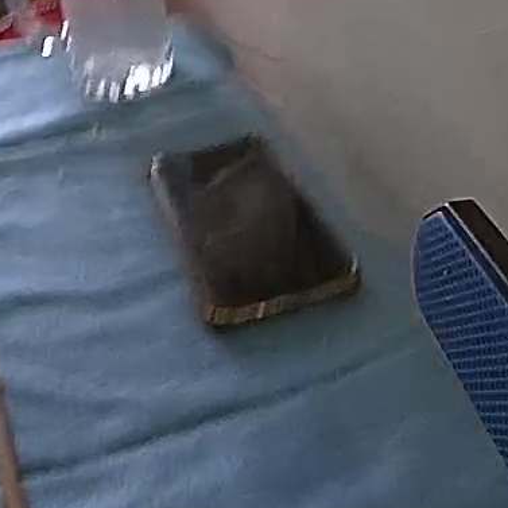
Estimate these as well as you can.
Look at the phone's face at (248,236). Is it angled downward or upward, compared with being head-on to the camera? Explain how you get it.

Normal (right, down, forward): (-0.10, -0.78, -0.62)
Result: Up

